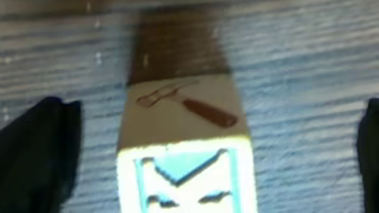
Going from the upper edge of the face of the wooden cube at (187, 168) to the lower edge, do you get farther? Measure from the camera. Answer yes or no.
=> yes
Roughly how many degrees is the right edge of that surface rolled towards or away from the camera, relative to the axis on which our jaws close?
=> away by 1 deg
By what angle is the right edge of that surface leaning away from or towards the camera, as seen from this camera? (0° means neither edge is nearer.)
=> towards by 1 deg
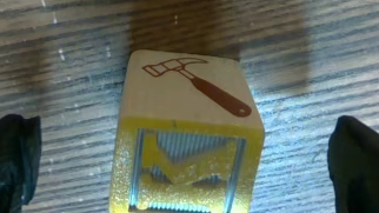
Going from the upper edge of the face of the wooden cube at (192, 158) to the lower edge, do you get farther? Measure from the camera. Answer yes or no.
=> yes
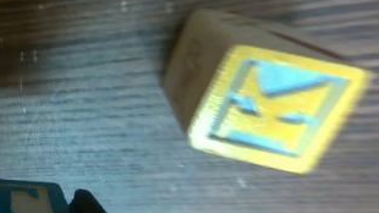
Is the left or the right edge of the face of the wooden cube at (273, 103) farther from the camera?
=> right
